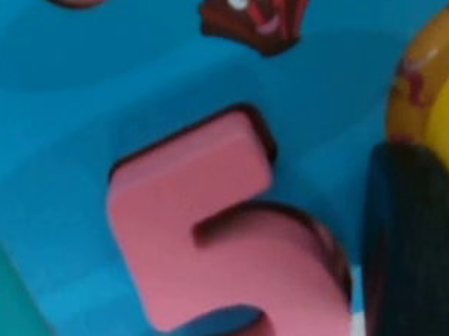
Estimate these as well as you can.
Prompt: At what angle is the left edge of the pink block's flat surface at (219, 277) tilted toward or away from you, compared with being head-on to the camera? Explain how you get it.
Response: Normal (right, down, forward): x=0.07, y=0.33, z=-0.94
Result: 4 degrees toward me

